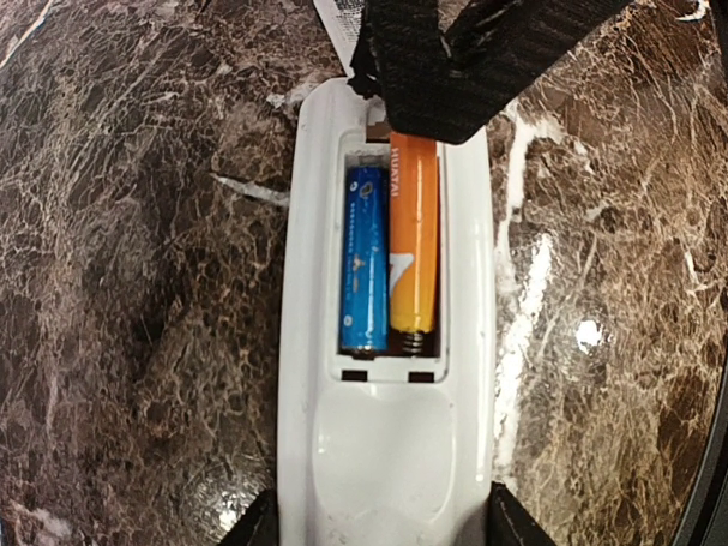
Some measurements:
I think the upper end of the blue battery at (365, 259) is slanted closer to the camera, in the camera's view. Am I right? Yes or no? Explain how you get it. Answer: Ends: upper (367, 167); lower (364, 351)
Axis, lower to upper (right, down, forward): (0.02, -0.97, 0.23)
Result: No.
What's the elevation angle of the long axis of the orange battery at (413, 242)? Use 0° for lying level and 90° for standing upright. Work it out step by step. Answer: Ends: lower (414, 353); upper (411, 132)
Axis, upper to lower (right, down, forward): (0.01, 1.00, 0.02)
Up: (0.01, -0.22, -0.98)
Result: 14°.
